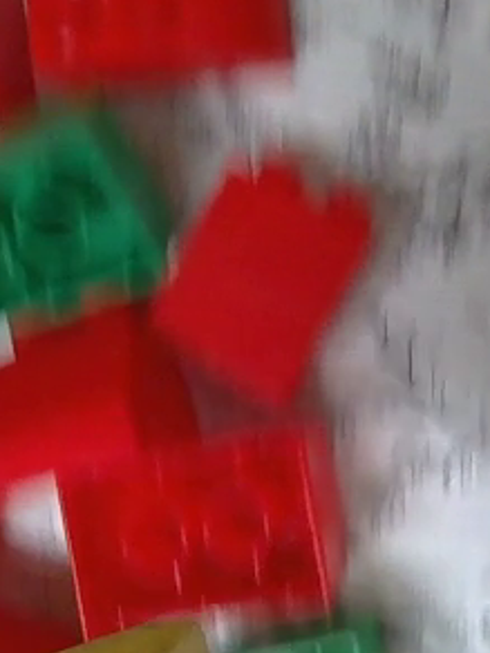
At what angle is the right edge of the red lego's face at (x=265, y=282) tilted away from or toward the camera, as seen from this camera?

Toward the camera by 15 degrees.

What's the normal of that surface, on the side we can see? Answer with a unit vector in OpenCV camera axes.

(-0.28, -0.01, -0.96)

